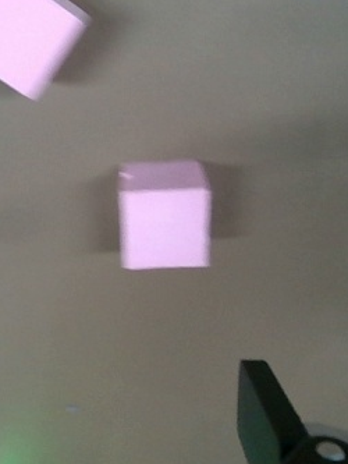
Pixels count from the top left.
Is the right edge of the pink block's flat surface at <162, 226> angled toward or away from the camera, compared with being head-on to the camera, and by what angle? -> Away from the camera by 3 degrees.
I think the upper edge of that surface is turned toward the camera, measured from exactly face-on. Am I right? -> Yes.
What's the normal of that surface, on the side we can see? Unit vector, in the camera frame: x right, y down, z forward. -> [0.07, 0.43, -0.90]
